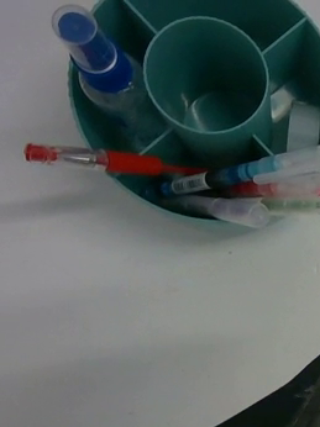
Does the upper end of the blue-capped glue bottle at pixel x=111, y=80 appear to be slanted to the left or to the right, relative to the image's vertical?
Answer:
Left.
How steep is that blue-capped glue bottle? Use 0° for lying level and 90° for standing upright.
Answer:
77°.
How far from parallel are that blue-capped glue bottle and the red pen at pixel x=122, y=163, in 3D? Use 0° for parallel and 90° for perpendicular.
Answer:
42°.
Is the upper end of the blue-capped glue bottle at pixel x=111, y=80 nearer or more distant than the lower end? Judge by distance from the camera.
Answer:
Nearer.
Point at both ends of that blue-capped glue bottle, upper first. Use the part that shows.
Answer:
x=60, y=7 and x=154, y=141
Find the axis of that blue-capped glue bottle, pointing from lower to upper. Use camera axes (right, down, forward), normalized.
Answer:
(-0.29, -0.35, -0.89)
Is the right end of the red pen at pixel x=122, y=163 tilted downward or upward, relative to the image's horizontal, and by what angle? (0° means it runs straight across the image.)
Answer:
Down by 8°.
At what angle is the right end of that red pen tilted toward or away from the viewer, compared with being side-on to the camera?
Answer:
Away by 31°.
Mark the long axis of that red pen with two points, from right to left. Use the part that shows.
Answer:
x=205, y=174 and x=25, y=149
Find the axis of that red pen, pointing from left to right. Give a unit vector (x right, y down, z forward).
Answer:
(0.83, 0.01, 0.55)
